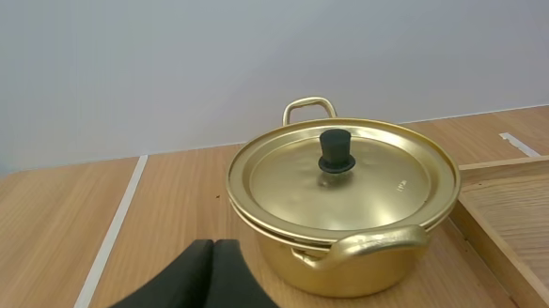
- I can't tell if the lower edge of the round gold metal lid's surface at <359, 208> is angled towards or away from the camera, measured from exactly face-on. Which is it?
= towards
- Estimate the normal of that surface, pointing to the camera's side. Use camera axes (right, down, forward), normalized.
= [-0.11, -0.87, -0.49]
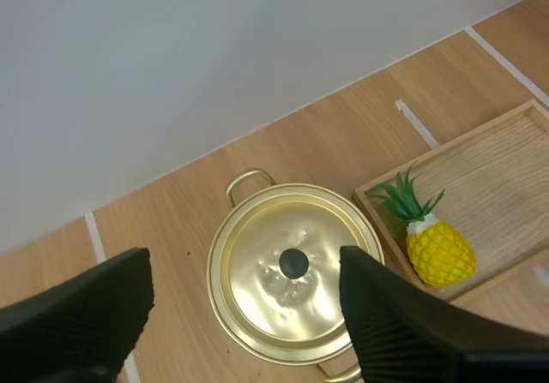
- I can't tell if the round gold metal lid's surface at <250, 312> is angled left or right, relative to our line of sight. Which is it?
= left
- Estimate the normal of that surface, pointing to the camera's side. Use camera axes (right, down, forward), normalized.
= [-0.15, -0.35, -0.92]
